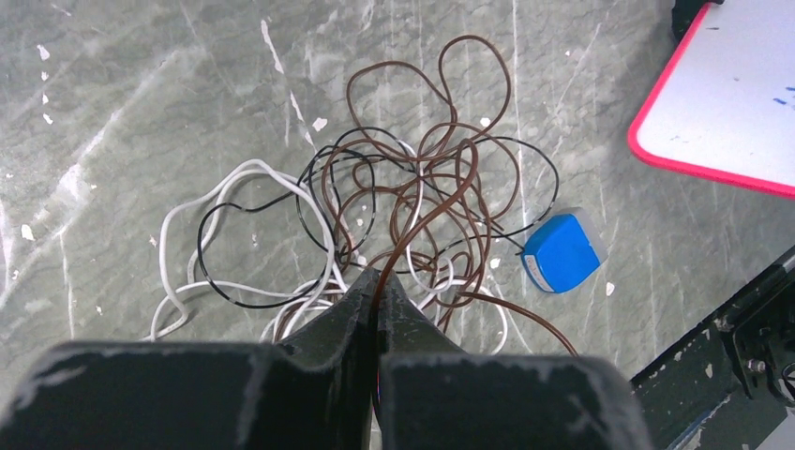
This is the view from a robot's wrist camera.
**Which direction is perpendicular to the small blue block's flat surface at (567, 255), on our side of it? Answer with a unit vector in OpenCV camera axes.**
[0.30, -0.03, -0.95]

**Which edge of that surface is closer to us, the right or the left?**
left

